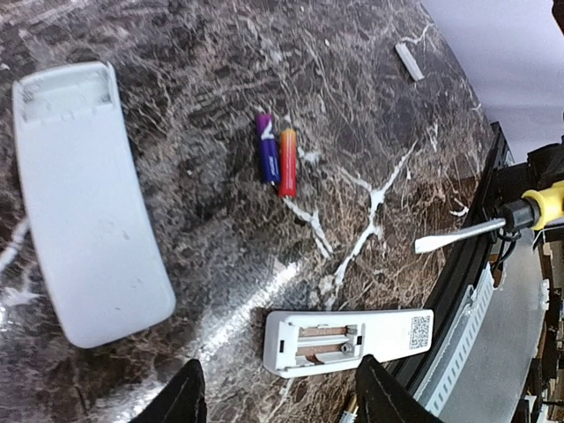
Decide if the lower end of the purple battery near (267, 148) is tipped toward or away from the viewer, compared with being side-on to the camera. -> Toward the viewer.
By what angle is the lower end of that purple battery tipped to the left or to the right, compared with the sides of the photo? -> To the right by 8°.
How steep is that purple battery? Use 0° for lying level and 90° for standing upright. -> 1°.
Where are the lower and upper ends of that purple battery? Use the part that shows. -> (272, 183) and (262, 113)
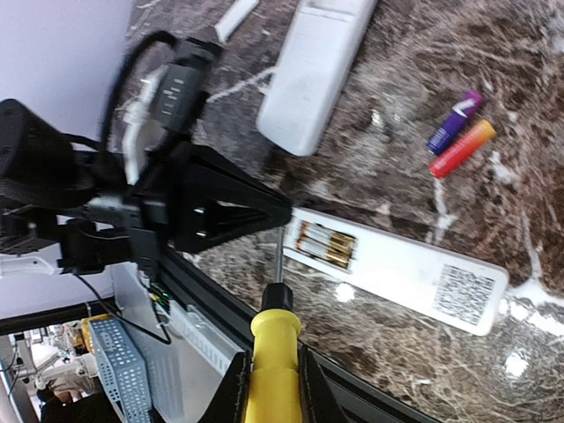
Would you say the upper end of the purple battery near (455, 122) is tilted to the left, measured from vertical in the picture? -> No.
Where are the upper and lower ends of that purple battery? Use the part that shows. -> (478, 92) and (431, 152)
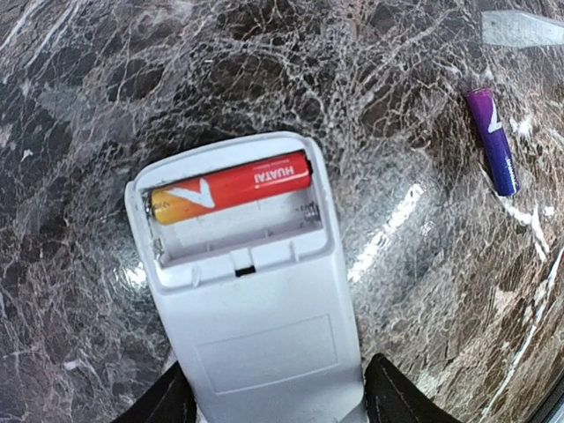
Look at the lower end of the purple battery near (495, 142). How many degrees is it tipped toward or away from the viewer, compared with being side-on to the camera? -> Away from the viewer by 11°.
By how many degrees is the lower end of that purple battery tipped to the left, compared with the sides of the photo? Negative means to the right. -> -16
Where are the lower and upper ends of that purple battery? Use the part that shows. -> (508, 196) and (478, 90)
